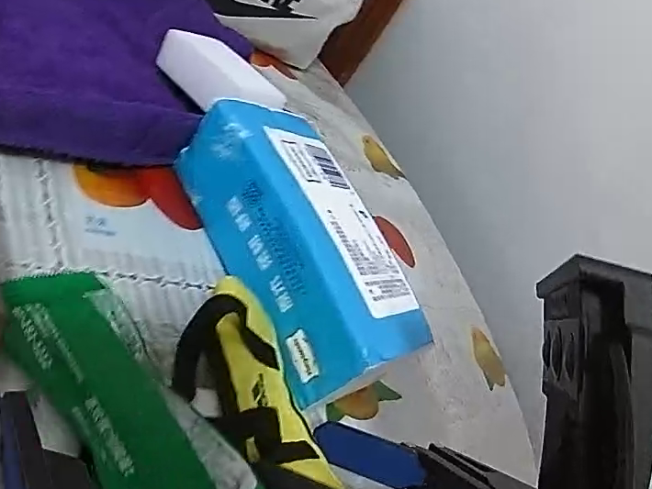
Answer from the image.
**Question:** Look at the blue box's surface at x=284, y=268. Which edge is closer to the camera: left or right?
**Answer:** the right edge

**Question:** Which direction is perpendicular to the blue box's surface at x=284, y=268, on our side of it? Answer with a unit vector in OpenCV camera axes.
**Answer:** x=-0.56, y=0.07, z=-0.83

